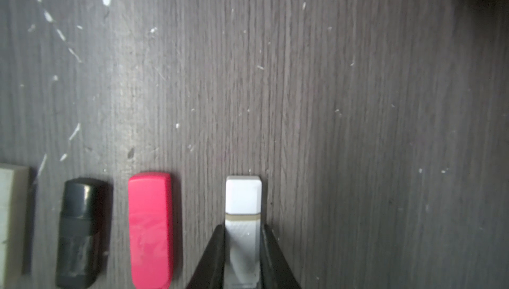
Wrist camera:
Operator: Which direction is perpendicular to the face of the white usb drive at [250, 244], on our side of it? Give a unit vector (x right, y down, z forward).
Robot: (0.10, 0.09, -0.99)
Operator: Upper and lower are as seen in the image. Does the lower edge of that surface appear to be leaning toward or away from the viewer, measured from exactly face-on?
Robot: away
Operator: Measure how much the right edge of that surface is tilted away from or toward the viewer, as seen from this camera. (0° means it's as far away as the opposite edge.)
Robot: 5 degrees away
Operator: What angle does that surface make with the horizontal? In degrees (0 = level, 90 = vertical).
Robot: 3 degrees
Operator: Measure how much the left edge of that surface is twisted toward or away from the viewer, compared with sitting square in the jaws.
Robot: 3 degrees toward
